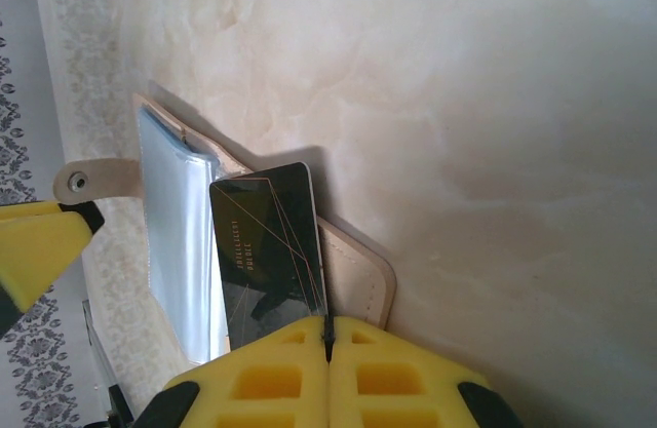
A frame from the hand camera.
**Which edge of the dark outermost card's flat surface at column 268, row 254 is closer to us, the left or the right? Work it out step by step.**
Normal (right, down, forward): (-0.70, 0.18, -0.69)
Result: the right edge

